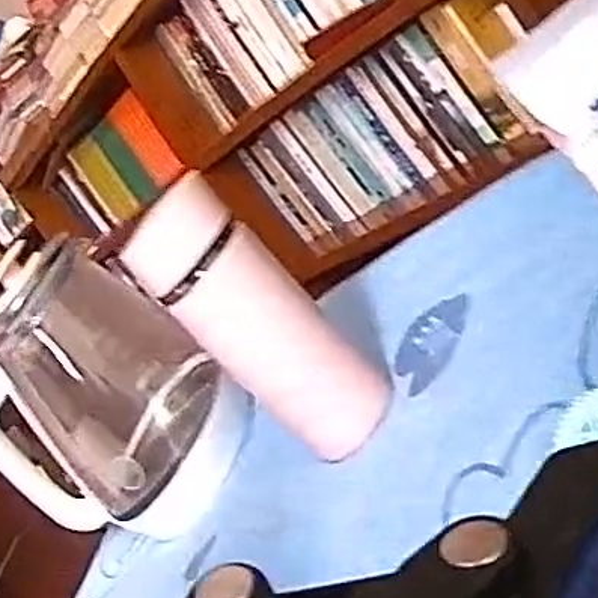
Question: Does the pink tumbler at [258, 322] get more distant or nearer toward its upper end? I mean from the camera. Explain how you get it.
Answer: Ends: upper [160, 196]; lower [366, 439]
Axis, lower to upper (right, down, forward): [-0.65, -0.72, -0.25]
Result: nearer

